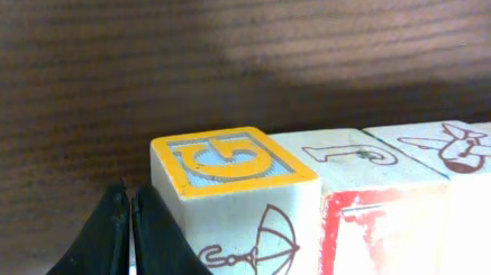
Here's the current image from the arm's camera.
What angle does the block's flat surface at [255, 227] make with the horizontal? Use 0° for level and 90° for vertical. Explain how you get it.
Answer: Normal (right, down, forward): [0.40, 0.34, -0.85]
Up: [0.43, 0.17, -0.89]
Result: 10 degrees
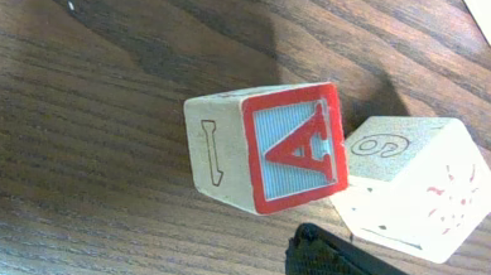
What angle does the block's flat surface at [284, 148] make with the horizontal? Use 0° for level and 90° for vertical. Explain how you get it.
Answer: Normal (right, down, forward): [0.55, 0.07, -0.83]
Up: [0.58, 0.06, -0.81]
Result: 2 degrees
